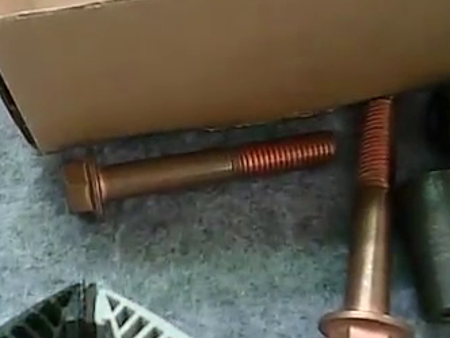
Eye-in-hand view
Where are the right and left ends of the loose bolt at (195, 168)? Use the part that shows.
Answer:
(335, 146) and (64, 189)
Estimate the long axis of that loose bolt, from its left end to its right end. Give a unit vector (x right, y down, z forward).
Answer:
(0.97, -0.15, 0.20)
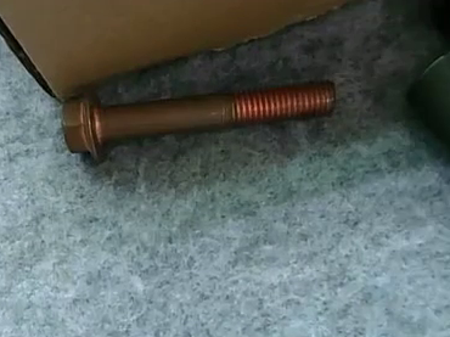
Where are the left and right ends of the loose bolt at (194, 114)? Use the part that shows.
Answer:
(62, 130) and (335, 96)
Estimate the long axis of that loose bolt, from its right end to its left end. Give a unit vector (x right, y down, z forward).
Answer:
(-0.99, 0.09, -0.05)
